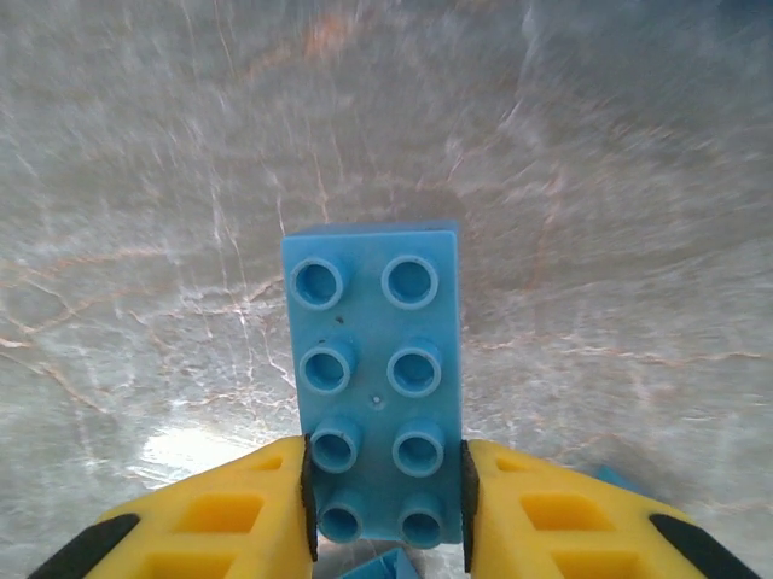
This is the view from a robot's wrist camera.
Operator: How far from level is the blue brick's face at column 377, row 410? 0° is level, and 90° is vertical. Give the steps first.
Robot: Normal (right, down, forward): x=-0.11, y=0.19, z=-0.98
Up: x=-0.05, y=0.11, z=-0.99
Result: 6 degrees
